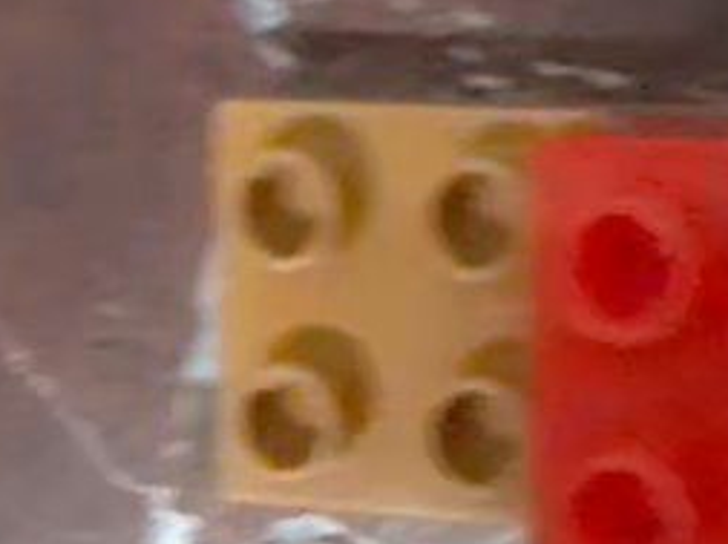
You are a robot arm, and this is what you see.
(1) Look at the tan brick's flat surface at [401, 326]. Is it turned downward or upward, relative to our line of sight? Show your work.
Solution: Normal (right, down, forward): (-0.40, 0.11, -0.91)
Result: Down.
